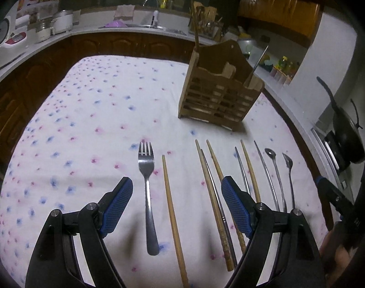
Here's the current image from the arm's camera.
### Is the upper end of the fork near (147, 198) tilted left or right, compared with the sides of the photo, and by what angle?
4° left

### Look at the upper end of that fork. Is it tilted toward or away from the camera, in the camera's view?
away

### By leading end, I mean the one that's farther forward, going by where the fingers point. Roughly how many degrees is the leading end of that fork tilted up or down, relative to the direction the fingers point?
37° up

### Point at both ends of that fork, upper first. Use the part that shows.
(146, 140) and (153, 256)

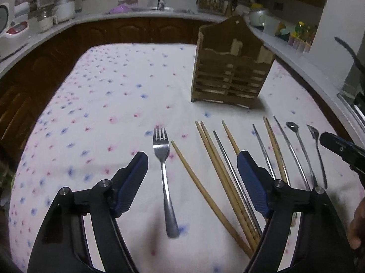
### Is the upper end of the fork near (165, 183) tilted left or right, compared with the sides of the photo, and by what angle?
7° left

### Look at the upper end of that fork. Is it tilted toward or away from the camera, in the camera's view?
away

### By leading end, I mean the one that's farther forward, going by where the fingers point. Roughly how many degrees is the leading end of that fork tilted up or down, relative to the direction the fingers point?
31° up

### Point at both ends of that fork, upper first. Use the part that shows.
(159, 128) and (173, 238)

